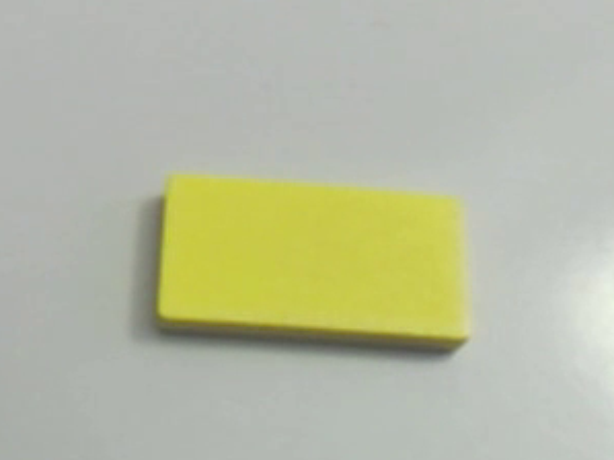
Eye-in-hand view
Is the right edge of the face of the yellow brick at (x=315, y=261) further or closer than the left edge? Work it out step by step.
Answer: Normal (right, down, forward): (0.15, -0.37, -0.92)
Result: further
